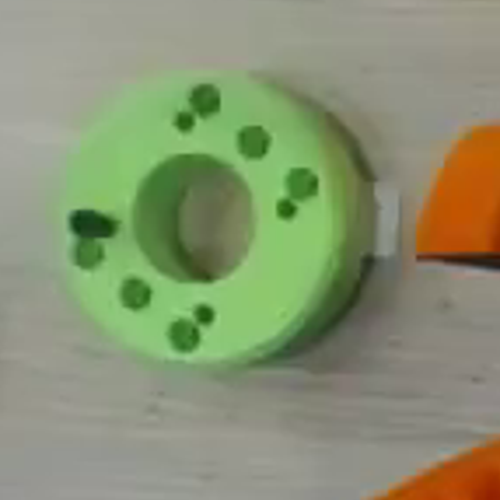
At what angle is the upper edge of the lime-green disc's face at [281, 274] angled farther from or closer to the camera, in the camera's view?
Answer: 3° farther from the camera
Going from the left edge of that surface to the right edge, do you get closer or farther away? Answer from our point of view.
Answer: closer
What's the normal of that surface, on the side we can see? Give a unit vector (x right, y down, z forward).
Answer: (-0.50, -0.06, -0.86)
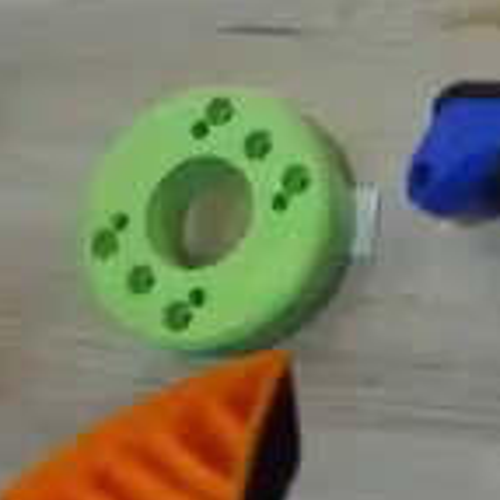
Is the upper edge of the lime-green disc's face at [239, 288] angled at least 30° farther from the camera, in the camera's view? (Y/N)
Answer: N
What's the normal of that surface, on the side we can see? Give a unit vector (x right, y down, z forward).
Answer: (-0.46, -0.25, -0.85)
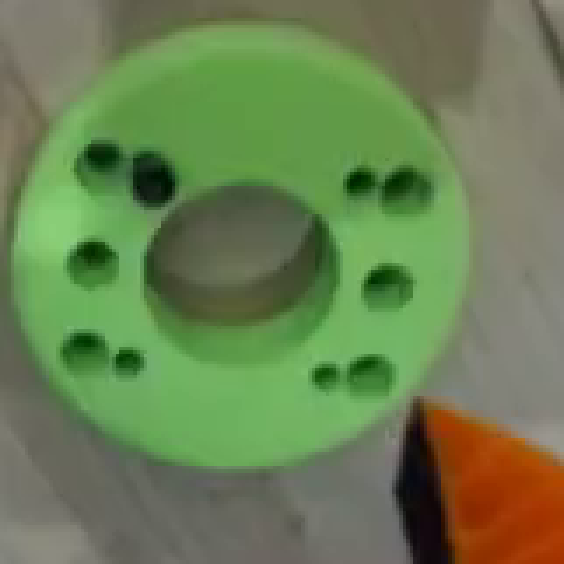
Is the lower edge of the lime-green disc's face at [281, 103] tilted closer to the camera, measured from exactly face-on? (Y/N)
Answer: N
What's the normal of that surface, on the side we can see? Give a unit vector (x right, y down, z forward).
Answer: (0.12, 0.36, -0.93)
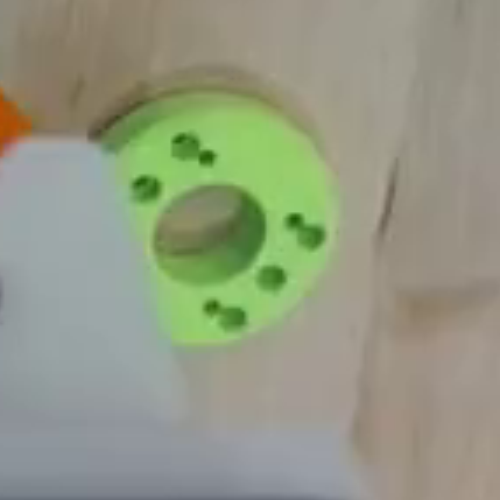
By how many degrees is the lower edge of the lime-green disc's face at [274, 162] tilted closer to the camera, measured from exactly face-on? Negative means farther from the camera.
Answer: -27
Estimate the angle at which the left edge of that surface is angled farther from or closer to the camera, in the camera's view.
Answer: 27° closer to the camera
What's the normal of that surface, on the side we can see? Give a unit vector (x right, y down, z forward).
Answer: (0.39, 0.47, -0.79)
